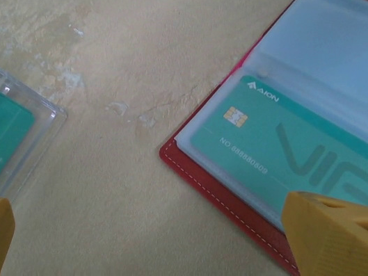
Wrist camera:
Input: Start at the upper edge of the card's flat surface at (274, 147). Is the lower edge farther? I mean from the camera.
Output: no
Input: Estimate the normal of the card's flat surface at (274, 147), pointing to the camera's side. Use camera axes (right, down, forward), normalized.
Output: (-0.08, -0.30, -0.95)
